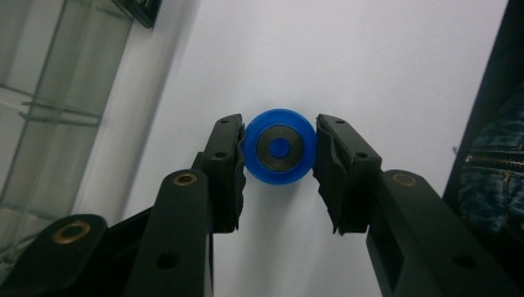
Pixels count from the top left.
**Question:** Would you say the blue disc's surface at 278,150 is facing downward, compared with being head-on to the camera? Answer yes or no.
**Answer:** yes

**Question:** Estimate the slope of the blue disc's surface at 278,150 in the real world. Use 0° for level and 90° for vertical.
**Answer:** 14 deg

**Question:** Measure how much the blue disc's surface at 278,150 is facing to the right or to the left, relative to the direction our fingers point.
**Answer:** 2 deg left

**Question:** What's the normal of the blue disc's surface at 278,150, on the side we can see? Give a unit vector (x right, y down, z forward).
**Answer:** x=-0.04, y=0.25, z=-0.97

